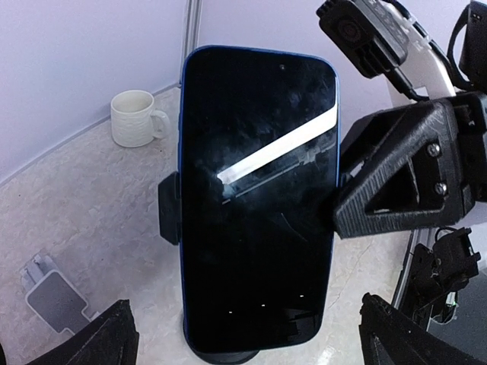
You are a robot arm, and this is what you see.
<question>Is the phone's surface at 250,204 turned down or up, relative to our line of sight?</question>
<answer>down</answer>
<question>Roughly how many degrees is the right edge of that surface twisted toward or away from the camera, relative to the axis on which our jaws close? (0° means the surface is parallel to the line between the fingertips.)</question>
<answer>9 degrees away</answer>
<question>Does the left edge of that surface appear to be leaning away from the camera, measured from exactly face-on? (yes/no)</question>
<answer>no</answer>
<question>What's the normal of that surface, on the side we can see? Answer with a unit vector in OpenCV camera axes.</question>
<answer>[0.15, 0.10, -0.98]</answer>
